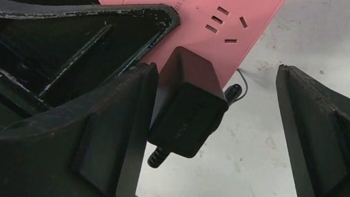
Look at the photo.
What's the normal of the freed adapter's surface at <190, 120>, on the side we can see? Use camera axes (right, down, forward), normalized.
x=-0.01, y=0.45, z=-0.89
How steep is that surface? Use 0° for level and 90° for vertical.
54 degrees
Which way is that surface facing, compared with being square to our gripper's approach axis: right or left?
right
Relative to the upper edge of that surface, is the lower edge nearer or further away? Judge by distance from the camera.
further away
